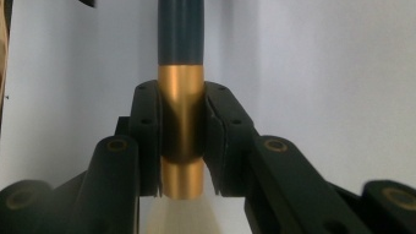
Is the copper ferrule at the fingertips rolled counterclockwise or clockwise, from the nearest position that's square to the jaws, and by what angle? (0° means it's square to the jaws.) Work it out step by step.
Ends: upper [183, 65]; lower [182, 199]
Axis, lower to upper (right, down, forward): x=0.03, y=-0.99, z=-0.15
Fingers: x=-0.18, y=-0.41, z=0.89
Result: 0°
